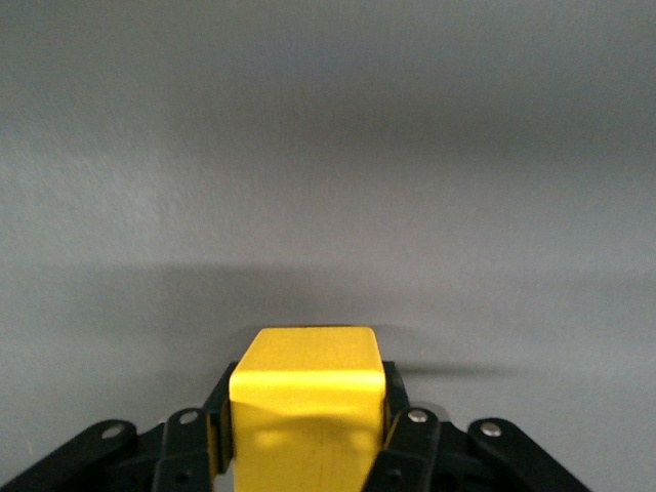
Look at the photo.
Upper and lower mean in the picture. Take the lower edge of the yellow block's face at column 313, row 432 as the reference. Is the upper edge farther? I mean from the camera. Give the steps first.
Normal (right, down, forward): x=0.00, y=0.10, z=-1.00
Result: nope

